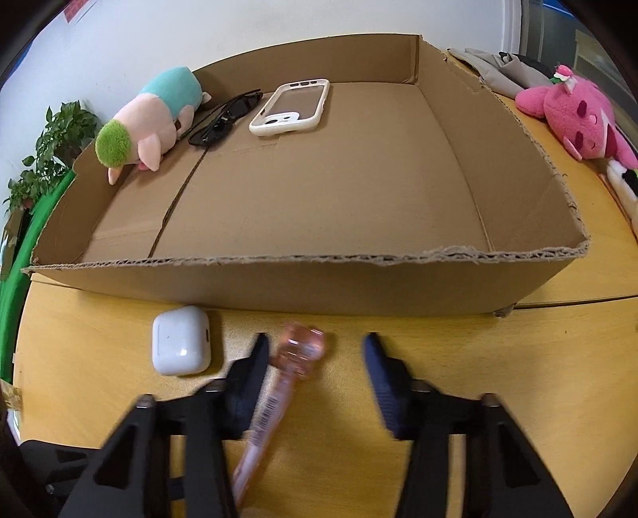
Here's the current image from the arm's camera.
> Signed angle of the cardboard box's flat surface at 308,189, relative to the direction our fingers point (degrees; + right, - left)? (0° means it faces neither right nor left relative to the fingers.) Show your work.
Normal (right, down, forward): (-0.15, -0.49, -0.86)
Fingers: (-0.01, -0.20, 0.98)
Result: -13
